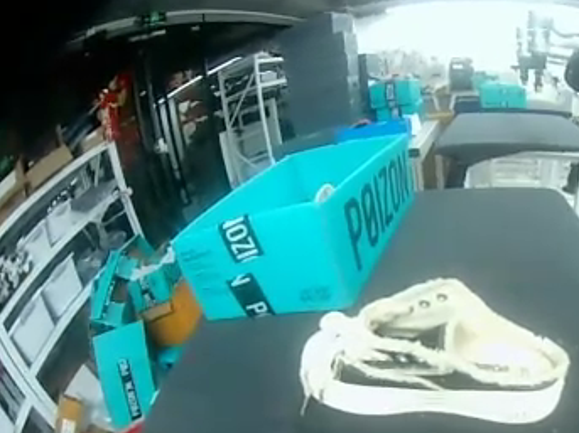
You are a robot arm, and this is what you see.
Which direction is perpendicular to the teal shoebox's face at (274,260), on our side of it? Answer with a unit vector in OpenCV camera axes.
[-0.43, 0.41, -0.80]
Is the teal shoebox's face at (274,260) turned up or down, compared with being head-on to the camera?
Down
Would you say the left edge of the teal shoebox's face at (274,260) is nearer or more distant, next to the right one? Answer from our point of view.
More distant
